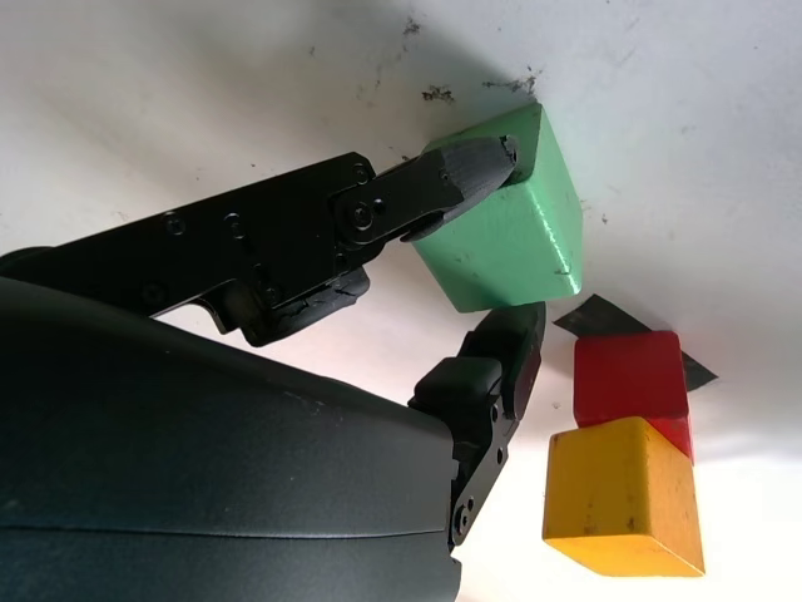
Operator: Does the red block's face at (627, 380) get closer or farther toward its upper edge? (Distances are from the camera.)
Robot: farther
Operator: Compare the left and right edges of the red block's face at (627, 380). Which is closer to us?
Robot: the right edge
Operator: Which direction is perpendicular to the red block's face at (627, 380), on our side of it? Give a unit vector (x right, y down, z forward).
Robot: x=-0.43, y=-0.69, z=-0.58
